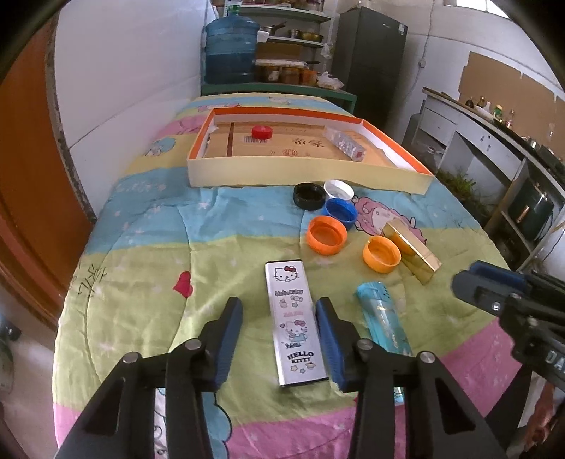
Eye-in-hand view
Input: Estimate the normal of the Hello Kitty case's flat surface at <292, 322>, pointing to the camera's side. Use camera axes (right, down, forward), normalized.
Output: [0.00, -0.67, -0.74]
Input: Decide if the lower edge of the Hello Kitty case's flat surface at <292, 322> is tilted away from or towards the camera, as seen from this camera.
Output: towards
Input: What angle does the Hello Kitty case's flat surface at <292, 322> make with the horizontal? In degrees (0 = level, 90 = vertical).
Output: 7°
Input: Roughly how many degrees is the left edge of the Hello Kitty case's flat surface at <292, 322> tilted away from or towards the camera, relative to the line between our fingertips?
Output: 2° away
